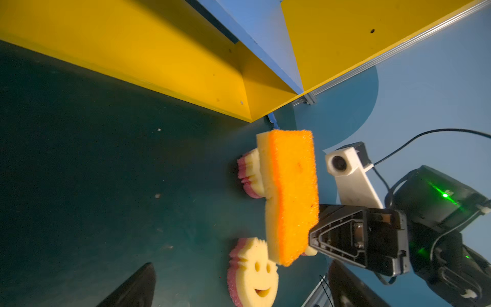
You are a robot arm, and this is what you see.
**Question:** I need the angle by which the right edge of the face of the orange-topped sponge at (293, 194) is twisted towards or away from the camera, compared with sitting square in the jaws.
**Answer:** 39 deg away

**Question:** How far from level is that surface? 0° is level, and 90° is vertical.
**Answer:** 18 deg

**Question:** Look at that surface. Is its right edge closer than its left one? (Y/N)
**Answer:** N

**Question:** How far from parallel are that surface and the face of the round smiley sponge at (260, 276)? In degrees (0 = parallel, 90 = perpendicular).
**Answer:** 16 deg

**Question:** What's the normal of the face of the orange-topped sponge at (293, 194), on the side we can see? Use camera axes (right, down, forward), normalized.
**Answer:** [0.65, -0.10, -0.75]

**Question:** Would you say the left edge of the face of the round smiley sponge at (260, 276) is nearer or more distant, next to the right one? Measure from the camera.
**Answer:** nearer

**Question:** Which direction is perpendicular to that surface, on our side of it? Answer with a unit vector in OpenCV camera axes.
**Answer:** [0.76, -0.29, -0.59]

